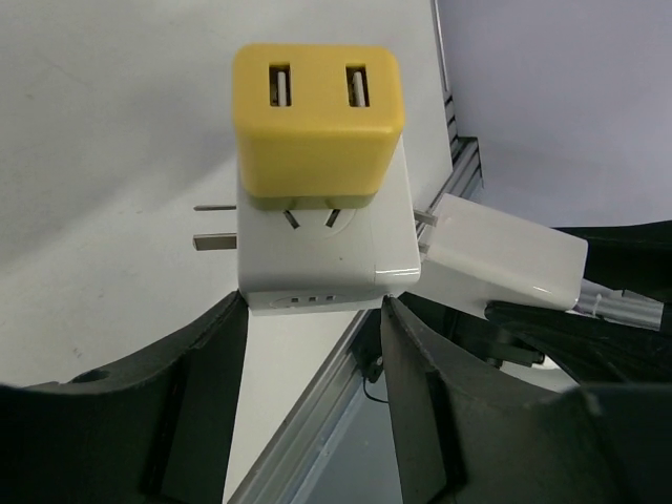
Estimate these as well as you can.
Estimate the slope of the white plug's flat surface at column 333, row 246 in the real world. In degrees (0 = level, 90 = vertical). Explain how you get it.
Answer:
Normal (right, down, forward): (0.11, -0.17, -0.98)
Up: (0.81, 0.15, -0.57)
Result: 52 deg
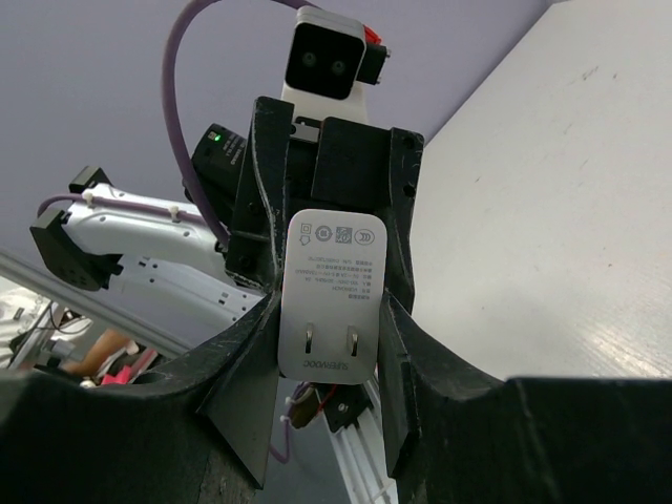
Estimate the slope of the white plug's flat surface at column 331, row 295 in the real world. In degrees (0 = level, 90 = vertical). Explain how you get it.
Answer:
Normal (right, down, forward): (0.06, -0.03, -1.00)
Up: (-0.71, -0.56, -0.44)
Result: 66 deg
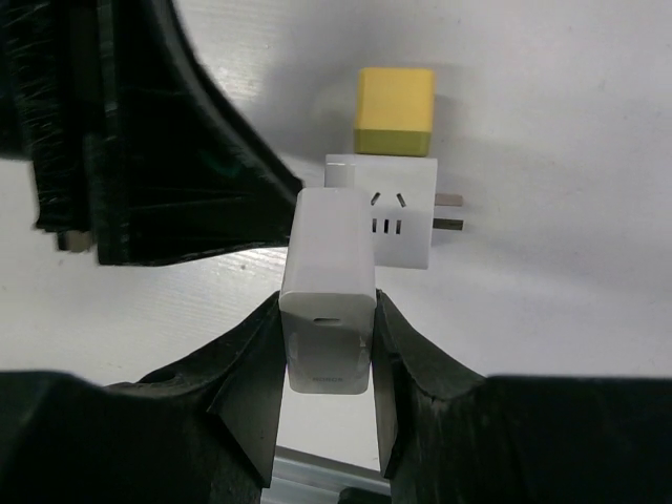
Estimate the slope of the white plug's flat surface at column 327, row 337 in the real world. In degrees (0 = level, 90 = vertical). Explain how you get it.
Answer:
Normal (right, down, forward): (0.00, 0.62, -0.79)
Up: (-0.15, 0.21, -0.97)
Result: 27 deg
